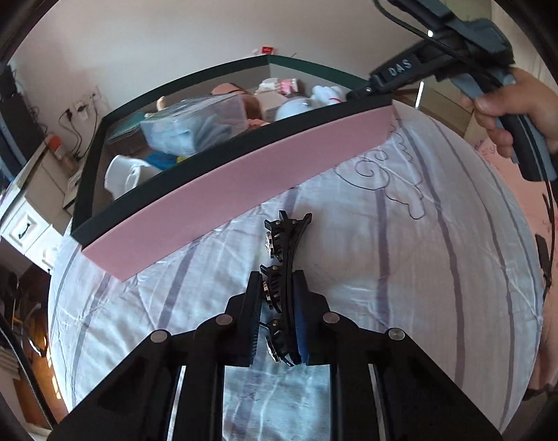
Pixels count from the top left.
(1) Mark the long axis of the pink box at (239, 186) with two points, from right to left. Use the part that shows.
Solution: (398, 119) and (93, 272)
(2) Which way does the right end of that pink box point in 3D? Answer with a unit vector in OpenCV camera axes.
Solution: (0.83, -0.47, 0.28)
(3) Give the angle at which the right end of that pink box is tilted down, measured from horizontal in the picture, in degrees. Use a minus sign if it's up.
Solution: -27
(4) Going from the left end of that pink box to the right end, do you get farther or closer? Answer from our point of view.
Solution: farther
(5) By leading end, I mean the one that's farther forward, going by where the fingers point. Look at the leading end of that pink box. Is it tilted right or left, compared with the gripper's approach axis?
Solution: right
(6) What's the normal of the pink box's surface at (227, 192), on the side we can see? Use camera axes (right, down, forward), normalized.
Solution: (0.55, 0.64, -0.53)
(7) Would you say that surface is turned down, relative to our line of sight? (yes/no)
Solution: yes
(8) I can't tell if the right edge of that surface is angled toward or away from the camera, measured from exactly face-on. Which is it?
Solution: away
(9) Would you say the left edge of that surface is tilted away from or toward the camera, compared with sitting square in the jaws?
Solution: toward
